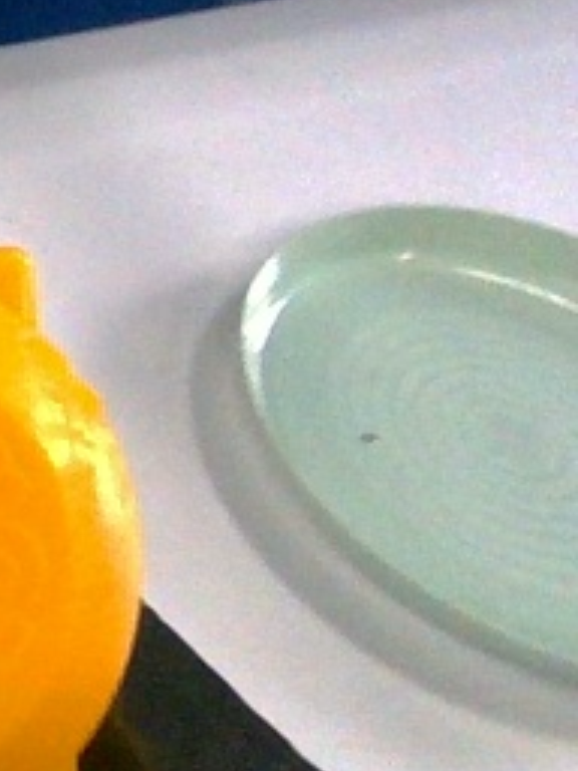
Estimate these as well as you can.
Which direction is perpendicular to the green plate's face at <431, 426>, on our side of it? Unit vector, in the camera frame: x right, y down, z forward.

(0.34, -0.61, -0.71)

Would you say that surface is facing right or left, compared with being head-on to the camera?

Right

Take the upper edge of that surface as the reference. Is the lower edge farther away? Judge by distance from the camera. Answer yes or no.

No

